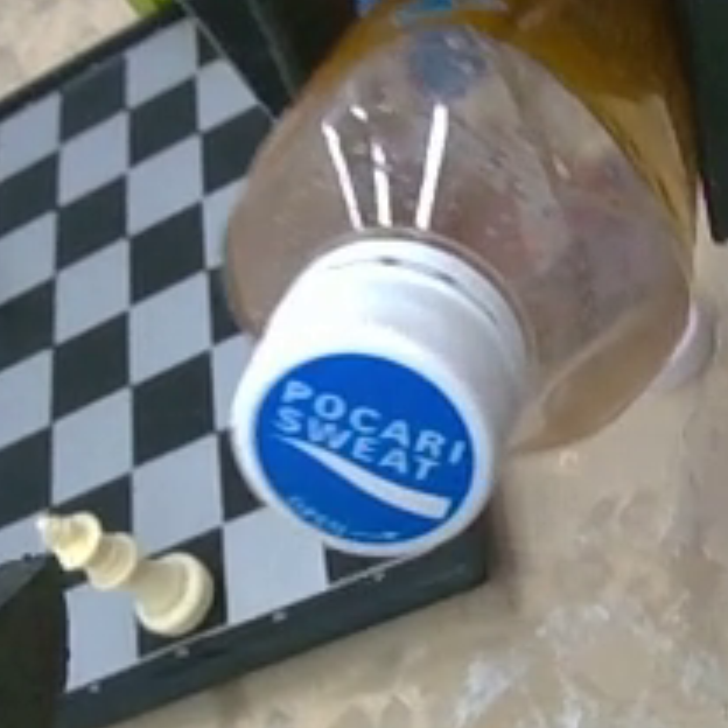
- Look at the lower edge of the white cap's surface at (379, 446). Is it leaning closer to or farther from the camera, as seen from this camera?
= farther
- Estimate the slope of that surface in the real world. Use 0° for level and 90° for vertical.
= 61 deg
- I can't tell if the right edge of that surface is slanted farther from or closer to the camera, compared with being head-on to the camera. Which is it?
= closer
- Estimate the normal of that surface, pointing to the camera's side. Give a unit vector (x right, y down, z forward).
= [-0.24, 0.51, -0.82]
